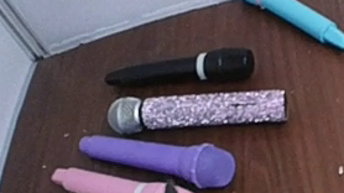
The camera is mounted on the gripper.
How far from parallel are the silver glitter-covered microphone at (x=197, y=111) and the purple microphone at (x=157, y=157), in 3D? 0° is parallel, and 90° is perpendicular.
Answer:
17°
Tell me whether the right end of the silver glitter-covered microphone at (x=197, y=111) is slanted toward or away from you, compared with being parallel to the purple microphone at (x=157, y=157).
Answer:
away
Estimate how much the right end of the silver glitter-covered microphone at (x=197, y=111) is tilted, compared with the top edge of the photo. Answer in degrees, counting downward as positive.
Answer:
-3
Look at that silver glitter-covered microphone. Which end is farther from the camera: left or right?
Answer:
left
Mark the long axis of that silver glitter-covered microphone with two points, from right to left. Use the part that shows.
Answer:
(x=286, y=107) and (x=107, y=117)
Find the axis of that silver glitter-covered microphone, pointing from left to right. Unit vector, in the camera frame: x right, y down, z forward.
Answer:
(0.91, -0.06, -0.41)
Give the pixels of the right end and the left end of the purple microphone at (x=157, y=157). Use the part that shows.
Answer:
(x=234, y=173) and (x=80, y=142)
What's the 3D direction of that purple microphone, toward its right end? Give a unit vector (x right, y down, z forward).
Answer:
(0.77, 0.08, -0.63)
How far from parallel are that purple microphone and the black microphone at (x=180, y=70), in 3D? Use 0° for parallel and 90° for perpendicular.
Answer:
11°
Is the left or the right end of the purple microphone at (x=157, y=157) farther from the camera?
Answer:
left
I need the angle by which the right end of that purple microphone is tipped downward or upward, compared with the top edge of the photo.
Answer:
11° down
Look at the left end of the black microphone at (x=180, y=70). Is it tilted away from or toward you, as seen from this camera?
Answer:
away
